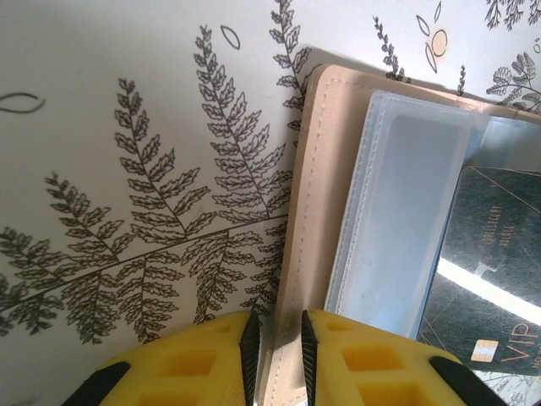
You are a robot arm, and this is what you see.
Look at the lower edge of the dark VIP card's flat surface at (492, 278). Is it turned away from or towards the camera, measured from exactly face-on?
Away
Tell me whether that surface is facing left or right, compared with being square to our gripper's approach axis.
Right
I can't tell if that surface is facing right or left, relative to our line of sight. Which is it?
Right
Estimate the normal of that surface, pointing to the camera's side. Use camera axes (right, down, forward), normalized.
[0.13, 0.31, -0.94]
